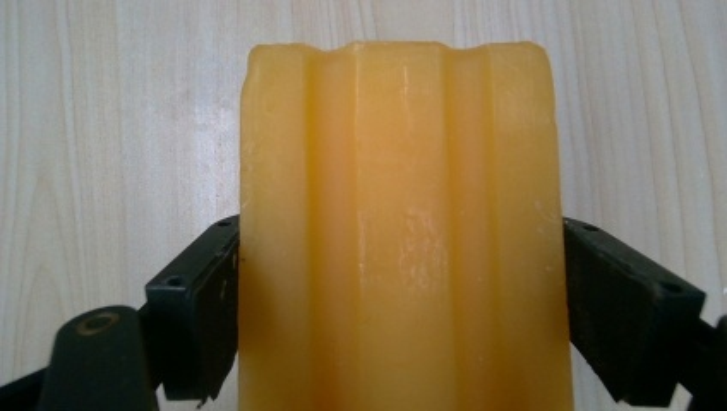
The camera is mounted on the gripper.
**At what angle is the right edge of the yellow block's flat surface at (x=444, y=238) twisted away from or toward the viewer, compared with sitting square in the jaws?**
4° away

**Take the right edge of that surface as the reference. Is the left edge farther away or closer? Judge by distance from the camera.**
Closer

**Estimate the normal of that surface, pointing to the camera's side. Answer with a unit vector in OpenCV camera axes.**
(0.09, -0.08, -0.99)

